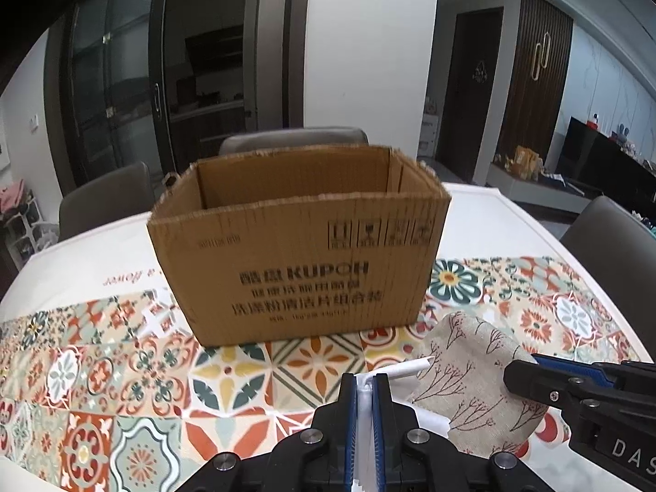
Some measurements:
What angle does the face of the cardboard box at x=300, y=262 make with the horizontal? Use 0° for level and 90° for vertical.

89 degrees.

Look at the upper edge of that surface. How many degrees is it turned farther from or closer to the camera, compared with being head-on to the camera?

Closer by 38 degrees.

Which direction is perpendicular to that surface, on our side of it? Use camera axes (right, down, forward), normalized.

[0.11, 0.57, -0.81]

